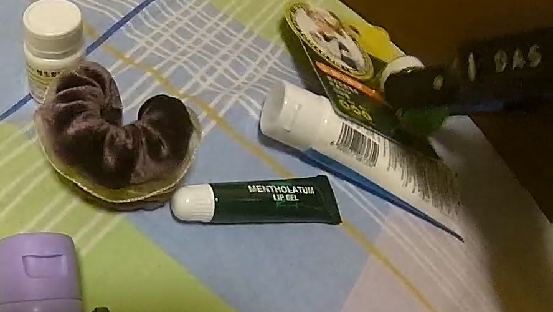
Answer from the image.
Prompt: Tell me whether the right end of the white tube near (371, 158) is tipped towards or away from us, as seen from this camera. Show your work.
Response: Ends: right (471, 223); left (263, 101)
Axis, left to right (right, down, forward): [0.85, 0.38, 0.38]
Result: Away from us.

